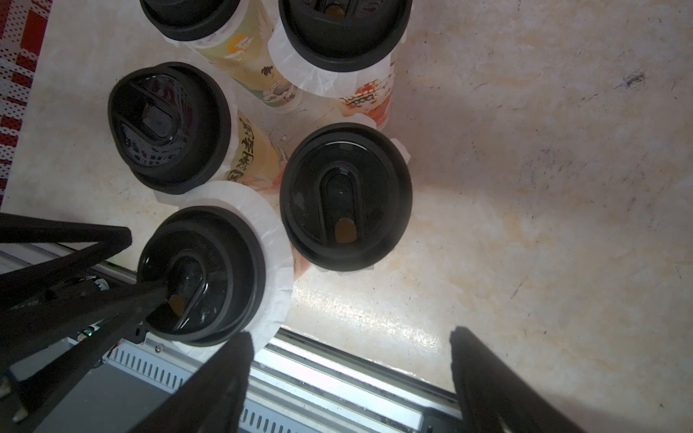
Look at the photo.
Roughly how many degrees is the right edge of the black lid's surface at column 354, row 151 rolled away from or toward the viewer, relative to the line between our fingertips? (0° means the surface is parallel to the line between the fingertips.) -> Toward the viewer by 9°.
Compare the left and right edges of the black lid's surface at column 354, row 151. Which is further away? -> The left edge.
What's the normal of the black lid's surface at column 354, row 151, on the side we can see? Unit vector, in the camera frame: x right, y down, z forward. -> [-0.17, -0.04, -0.98]
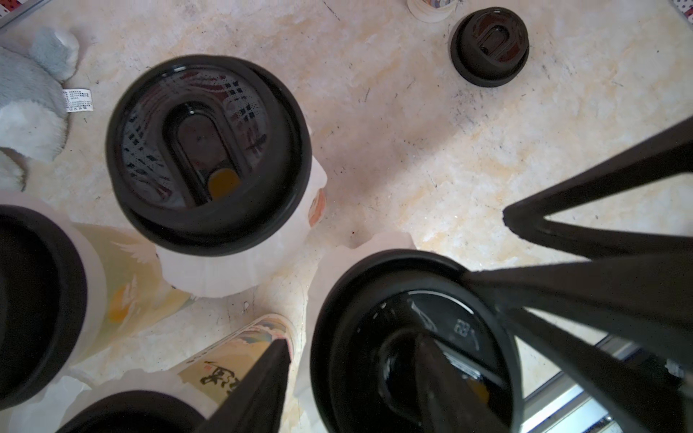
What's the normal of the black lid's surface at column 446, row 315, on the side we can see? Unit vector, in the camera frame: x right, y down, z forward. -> [-0.03, -0.12, -0.99]
